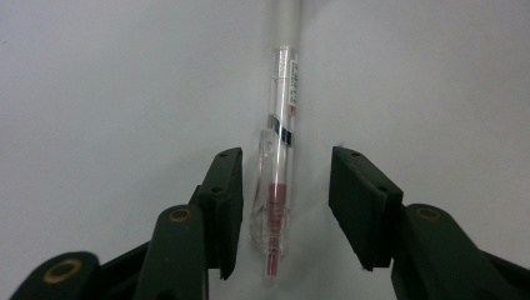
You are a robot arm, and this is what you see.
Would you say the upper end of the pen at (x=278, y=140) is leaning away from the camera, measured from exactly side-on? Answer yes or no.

Yes

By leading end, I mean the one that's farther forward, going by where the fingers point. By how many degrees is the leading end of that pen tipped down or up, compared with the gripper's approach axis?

64 degrees up

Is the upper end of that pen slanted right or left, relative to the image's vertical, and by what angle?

6 degrees right

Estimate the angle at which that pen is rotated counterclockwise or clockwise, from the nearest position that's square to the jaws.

7 degrees clockwise

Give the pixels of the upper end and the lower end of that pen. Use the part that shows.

(x=292, y=0) and (x=264, y=276)

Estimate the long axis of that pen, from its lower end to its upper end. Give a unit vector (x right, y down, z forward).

x=0.11, y=-0.98, z=0.15

